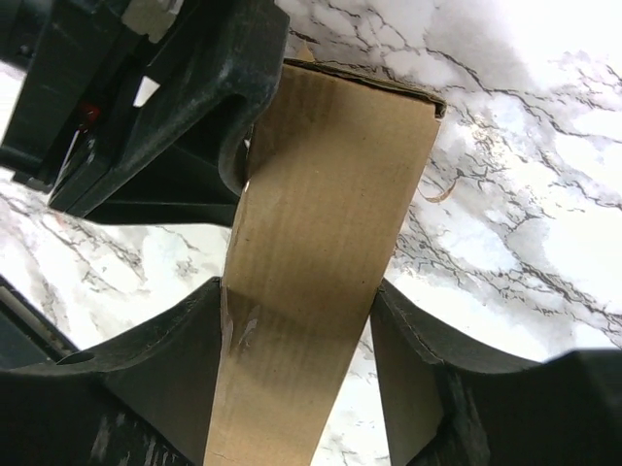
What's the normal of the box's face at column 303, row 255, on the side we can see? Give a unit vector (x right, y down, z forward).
[-0.13, 0.35, -0.93]

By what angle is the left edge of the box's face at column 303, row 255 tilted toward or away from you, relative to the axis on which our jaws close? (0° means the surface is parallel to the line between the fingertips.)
Away by 7 deg.

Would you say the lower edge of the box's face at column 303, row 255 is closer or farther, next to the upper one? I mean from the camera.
Farther.

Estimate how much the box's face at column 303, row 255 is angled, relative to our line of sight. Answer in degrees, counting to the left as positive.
9

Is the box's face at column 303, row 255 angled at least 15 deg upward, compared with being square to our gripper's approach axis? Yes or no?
Yes.

